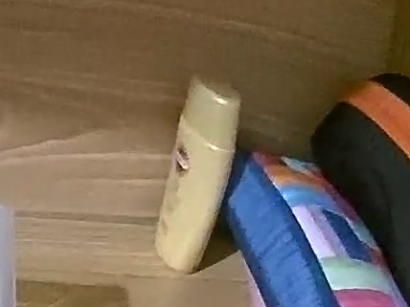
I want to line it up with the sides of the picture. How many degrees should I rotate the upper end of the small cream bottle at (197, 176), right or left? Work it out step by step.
Ends: upper (215, 82); lower (173, 269)
Result: Turn it 13° left.
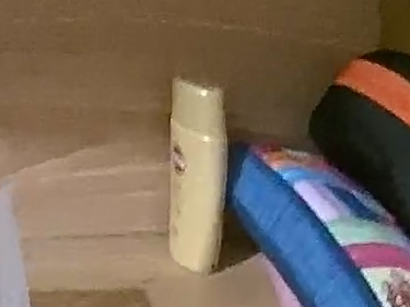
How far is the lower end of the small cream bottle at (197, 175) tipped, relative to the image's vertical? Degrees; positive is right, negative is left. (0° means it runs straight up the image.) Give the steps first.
Ends: lower (192, 271); upper (195, 80)
Result: -1
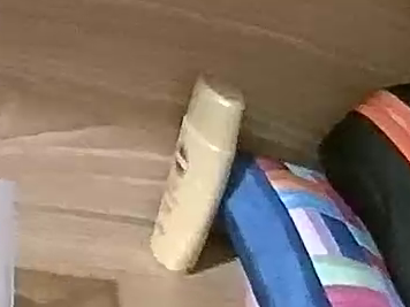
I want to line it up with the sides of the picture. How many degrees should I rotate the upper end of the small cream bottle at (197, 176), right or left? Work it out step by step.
Ends: upper (219, 82); lower (170, 268)
Result: Turn it 15° left.
